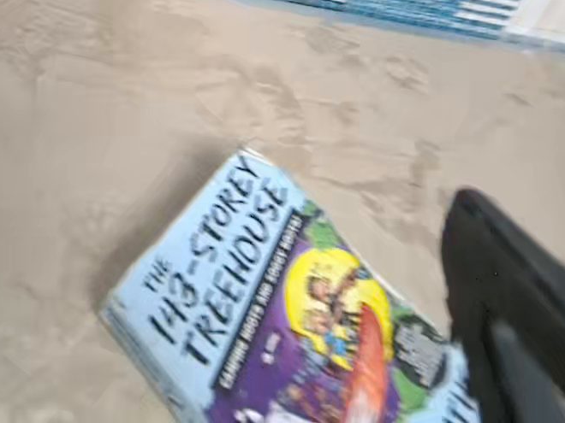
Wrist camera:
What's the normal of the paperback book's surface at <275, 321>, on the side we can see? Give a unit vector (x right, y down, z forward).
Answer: [0.32, -0.44, -0.84]
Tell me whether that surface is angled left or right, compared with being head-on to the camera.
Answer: right
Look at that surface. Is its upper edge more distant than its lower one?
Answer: yes
